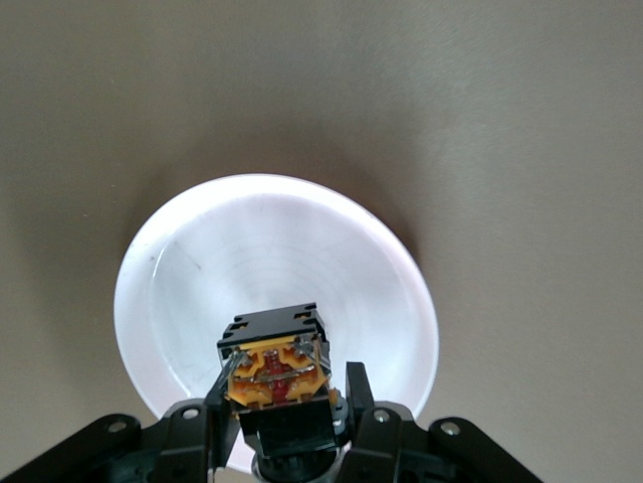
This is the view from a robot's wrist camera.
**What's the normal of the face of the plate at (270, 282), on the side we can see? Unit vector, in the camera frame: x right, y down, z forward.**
[-0.15, 0.27, -0.95]

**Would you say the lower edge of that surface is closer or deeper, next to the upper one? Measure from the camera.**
deeper

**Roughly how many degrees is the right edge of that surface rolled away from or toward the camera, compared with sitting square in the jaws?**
9 deg toward

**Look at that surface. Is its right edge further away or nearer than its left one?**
nearer

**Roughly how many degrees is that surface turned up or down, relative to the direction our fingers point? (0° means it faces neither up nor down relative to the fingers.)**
9 deg down

